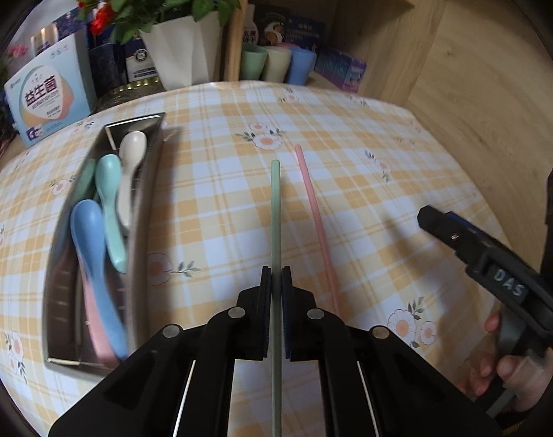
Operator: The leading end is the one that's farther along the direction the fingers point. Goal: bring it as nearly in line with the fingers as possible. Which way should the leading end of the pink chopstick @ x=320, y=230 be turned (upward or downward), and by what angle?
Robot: Turn it down by 40 degrees
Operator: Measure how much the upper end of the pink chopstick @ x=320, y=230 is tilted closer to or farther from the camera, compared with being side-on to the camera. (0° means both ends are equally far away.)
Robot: Farther by 34 degrees
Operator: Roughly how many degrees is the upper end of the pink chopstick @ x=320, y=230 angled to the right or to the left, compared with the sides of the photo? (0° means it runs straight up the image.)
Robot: Left by 14 degrees
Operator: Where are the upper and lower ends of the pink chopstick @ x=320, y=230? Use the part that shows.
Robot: x=296, y=144 and x=339, y=316
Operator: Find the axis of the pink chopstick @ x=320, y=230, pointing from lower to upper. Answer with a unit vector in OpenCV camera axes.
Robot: (-0.11, -0.82, 0.56)
